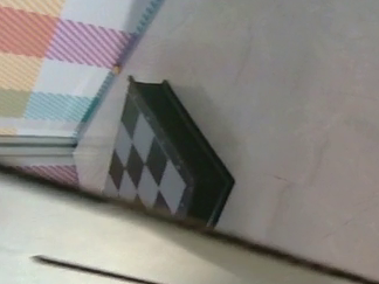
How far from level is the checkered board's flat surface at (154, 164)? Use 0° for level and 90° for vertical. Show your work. Normal (right, down, forward): [-0.88, 0.00, -0.48]
Up: [-0.88, 0.00, -0.48]
Result: 0 degrees.
